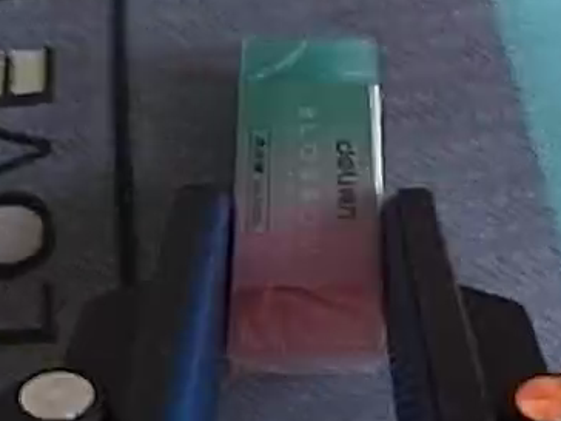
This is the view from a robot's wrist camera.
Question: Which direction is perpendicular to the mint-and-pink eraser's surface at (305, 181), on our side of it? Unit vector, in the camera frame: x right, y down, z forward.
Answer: x=-0.05, y=-0.41, z=-0.91

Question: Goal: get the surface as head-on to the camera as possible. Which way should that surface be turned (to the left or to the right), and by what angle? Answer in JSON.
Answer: {"turn": "right", "degrees": 2}

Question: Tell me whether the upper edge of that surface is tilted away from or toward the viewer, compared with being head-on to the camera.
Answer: away

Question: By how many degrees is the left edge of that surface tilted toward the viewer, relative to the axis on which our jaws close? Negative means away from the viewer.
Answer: -2

